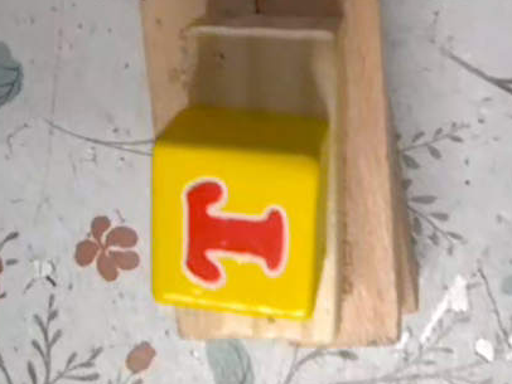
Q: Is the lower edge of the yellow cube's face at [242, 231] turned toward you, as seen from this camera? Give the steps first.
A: Normal (right, down, forward): x=-0.20, y=0.36, z=-0.91
Result: no
